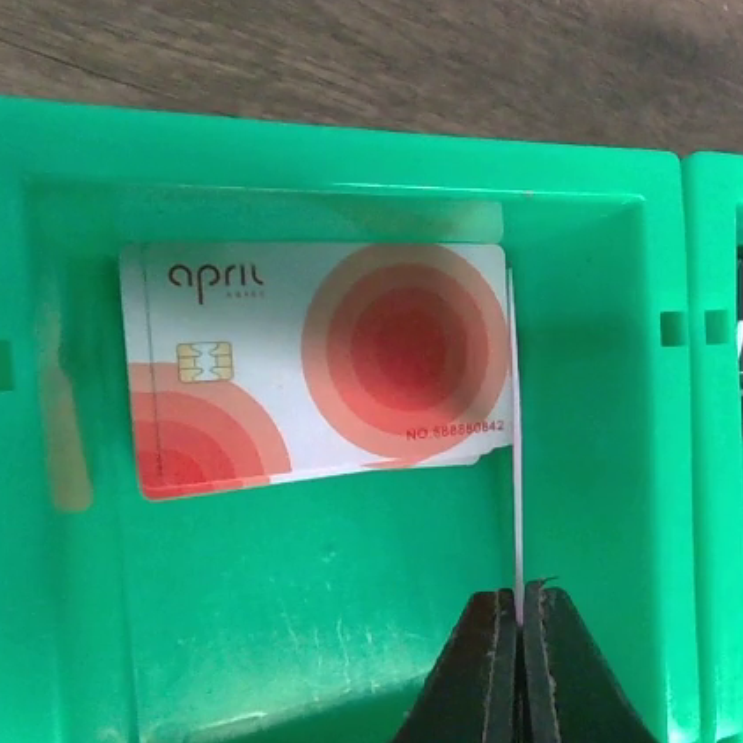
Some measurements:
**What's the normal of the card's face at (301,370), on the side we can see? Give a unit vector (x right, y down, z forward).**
(0.24, 0.06, -0.97)

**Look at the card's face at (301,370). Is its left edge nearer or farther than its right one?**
Nearer

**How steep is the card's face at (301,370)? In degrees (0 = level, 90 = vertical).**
4 degrees

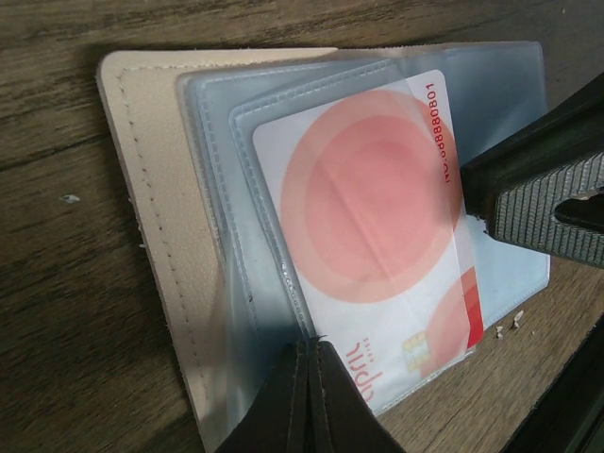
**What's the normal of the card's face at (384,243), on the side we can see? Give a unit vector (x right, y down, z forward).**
(0.40, 0.18, -0.90)

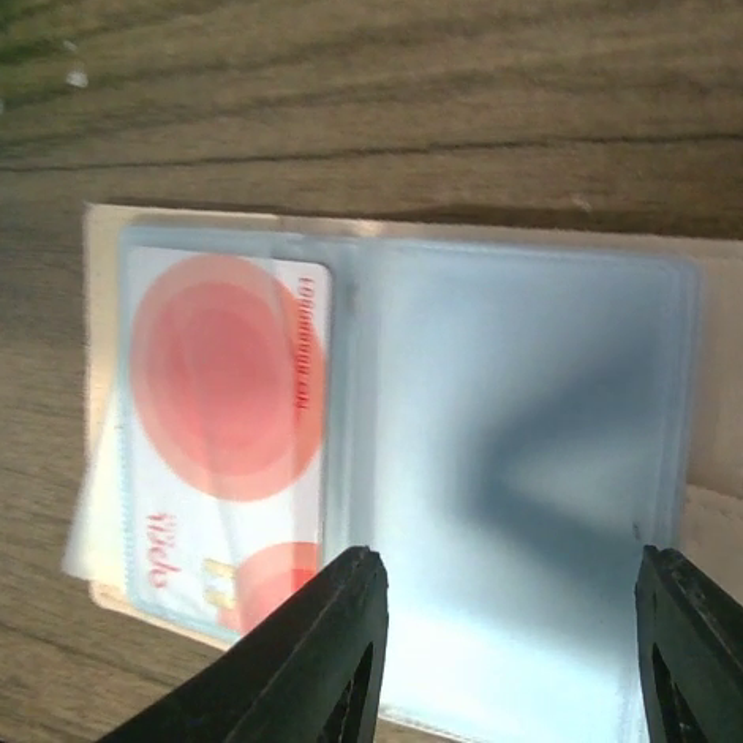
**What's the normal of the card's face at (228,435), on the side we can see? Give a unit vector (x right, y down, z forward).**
(-0.55, 0.12, -0.83)

